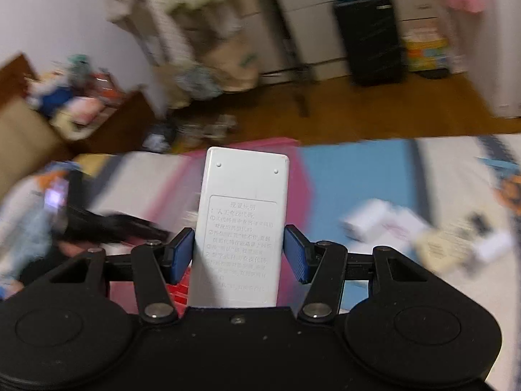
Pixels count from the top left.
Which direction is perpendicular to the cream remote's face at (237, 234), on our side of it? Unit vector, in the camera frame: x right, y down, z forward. [0.08, -0.20, -0.98]
